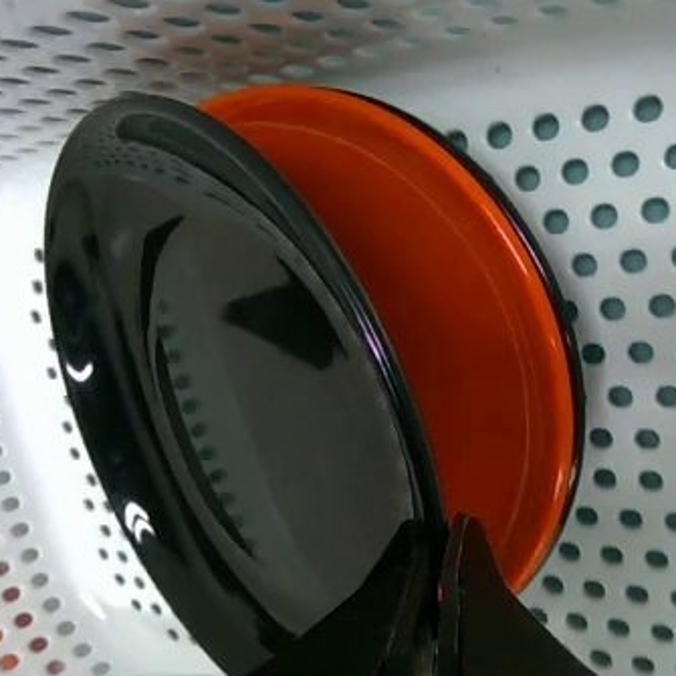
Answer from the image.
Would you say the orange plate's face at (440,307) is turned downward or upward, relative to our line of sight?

Down

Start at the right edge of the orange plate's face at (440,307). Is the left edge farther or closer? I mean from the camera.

Farther

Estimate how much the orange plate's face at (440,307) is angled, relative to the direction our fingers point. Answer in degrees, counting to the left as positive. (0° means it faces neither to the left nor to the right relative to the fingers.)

29

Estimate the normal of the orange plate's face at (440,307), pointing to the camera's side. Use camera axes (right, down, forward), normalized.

x=-0.57, y=0.19, z=-0.80

